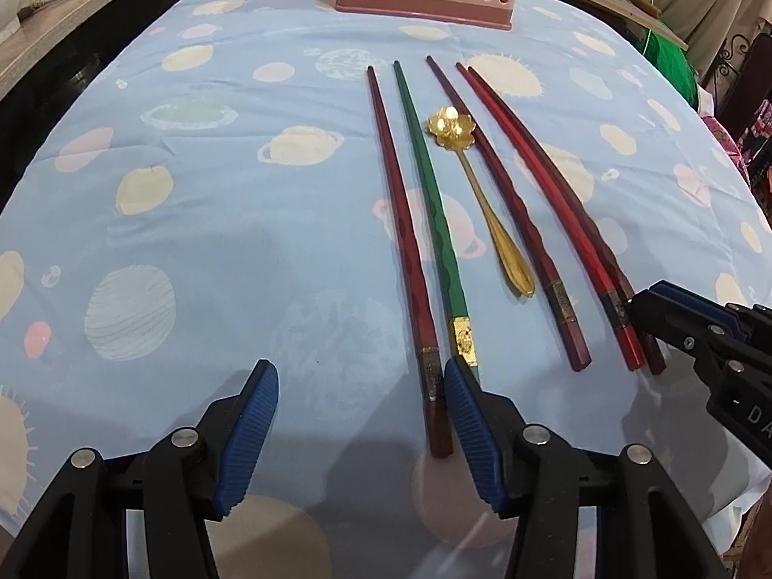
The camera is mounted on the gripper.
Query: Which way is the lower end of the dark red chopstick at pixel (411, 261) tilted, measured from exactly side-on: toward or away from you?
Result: Toward
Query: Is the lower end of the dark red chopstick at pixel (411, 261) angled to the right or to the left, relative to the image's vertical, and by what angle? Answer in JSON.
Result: {"direction": "right", "degrees": 11}
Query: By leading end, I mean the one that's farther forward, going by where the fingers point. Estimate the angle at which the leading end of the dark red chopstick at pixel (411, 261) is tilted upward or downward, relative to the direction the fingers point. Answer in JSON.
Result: {"direction": "up", "degrees": 44}
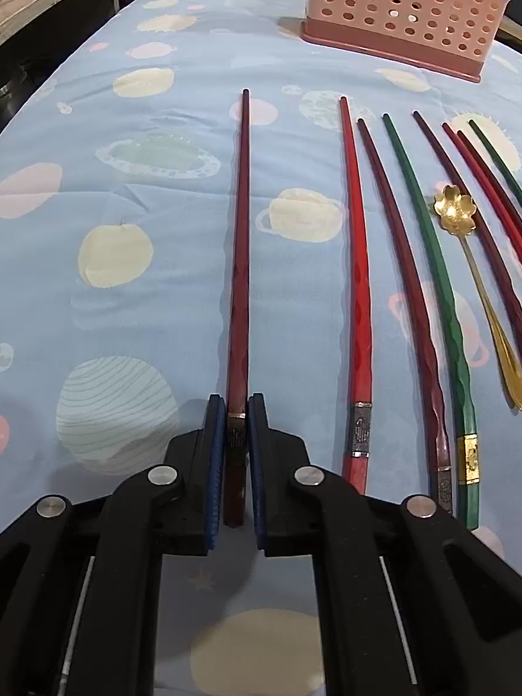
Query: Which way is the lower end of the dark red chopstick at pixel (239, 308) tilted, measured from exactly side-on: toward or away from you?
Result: Toward
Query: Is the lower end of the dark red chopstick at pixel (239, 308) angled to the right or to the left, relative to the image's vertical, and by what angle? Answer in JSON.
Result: {"direction": "left", "degrees": 2}
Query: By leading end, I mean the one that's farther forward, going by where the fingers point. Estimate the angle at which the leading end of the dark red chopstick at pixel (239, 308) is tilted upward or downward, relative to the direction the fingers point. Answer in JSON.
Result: {"direction": "up", "degrees": 47}
